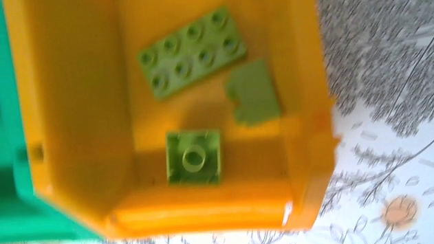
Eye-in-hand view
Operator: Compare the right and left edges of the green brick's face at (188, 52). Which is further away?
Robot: left
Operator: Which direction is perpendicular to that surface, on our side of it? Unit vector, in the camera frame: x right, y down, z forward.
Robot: [-0.15, -0.04, -0.99]
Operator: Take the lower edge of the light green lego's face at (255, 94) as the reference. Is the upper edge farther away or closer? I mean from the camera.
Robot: farther away
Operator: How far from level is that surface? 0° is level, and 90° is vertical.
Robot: 2 degrees
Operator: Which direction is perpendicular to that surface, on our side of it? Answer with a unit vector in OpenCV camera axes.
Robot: [-0.15, -0.07, -0.99]
